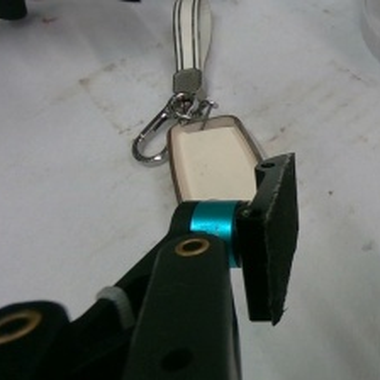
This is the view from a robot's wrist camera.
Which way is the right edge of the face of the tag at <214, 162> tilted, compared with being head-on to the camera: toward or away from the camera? Toward
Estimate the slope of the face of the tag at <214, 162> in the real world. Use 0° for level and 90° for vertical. 2°
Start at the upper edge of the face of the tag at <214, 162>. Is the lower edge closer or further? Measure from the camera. Closer
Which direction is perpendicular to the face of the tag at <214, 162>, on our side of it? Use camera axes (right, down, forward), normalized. x=-0.35, y=-0.58, z=-0.73
